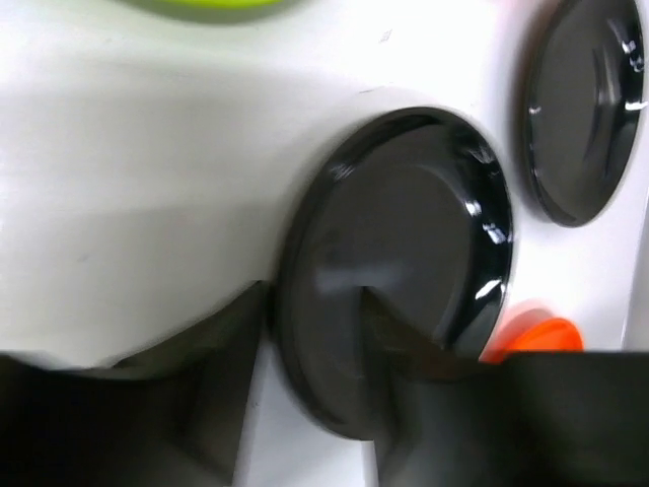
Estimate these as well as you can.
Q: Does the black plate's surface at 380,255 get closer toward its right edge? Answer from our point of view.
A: No.
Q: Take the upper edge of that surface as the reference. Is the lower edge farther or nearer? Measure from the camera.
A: Farther.
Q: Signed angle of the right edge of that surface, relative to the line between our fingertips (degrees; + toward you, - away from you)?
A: -35
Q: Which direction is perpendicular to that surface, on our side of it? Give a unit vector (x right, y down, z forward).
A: (0.56, 0.20, -0.80)
